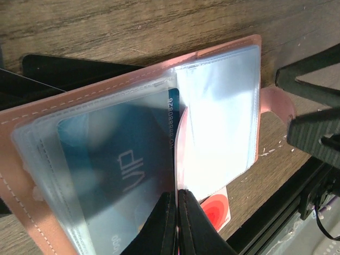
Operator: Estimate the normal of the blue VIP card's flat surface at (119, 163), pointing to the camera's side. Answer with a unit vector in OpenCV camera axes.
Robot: (0.60, 0.34, -0.73)
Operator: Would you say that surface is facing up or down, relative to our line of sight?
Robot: Down.
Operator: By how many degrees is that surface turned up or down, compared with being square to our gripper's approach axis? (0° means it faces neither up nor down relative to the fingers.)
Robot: Down by 1°.
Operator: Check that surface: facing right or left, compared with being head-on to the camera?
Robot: Right.
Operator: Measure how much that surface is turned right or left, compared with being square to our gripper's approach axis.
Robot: Right by 38°.
